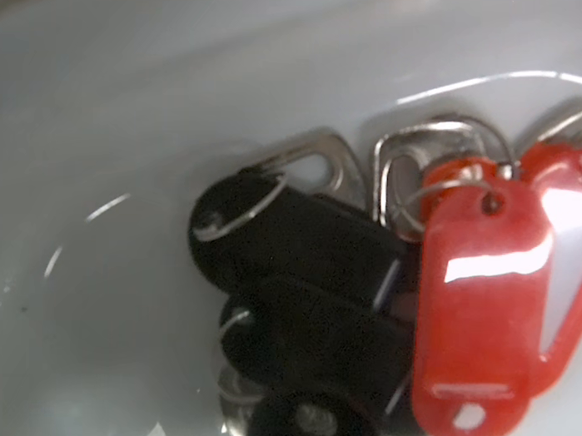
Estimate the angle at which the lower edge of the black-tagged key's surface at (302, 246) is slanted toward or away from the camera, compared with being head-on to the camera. away by 18°
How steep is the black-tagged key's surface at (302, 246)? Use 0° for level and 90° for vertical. 2°
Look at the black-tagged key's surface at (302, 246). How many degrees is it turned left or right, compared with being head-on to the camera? left by 4°
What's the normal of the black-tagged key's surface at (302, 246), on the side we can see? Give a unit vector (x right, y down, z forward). x=-0.08, y=0.26, z=-0.96
